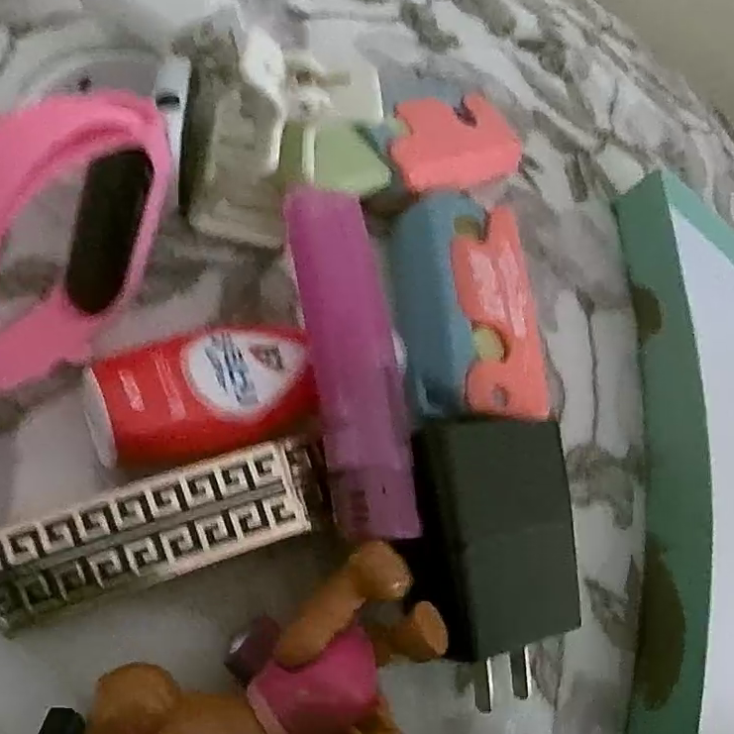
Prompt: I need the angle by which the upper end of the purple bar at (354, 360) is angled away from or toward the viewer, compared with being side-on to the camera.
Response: 21 degrees away

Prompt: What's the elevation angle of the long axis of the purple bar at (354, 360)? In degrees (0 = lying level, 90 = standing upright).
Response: 2 degrees

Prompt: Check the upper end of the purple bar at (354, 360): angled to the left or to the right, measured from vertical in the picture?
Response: left

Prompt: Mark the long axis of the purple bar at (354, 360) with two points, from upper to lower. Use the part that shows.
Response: (314, 183) and (384, 541)

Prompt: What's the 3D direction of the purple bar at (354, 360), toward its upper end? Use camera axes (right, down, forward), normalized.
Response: x=-0.17, y=-0.93, z=0.32

